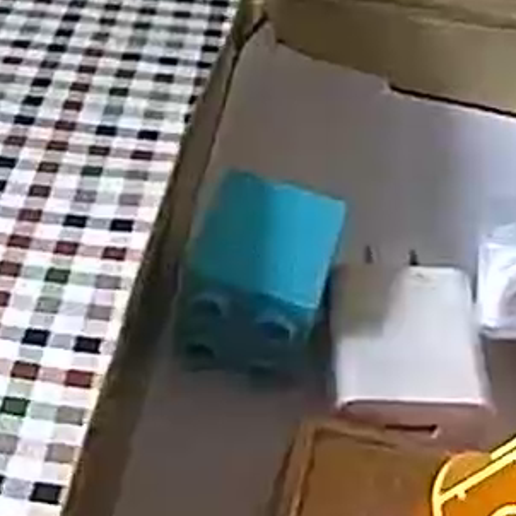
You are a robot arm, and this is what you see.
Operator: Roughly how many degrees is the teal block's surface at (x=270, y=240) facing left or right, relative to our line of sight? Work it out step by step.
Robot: Normal (right, down, forward): [0.14, -0.67, -0.73]
Result: 12 deg right.
